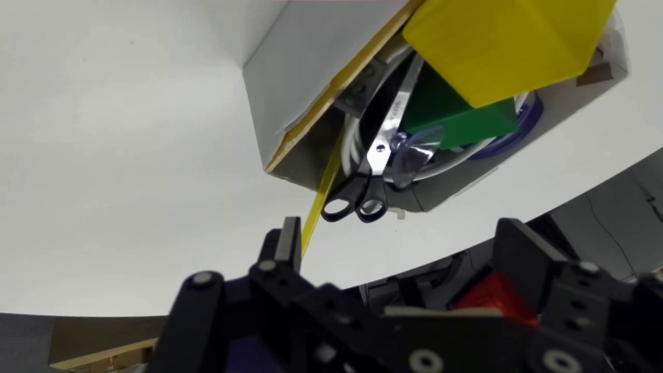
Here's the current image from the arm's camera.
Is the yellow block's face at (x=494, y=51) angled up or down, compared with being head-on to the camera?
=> Down.
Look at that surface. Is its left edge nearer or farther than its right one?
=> Farther.
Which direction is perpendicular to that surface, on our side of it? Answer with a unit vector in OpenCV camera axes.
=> [-0.48, 0.82, -0.31]
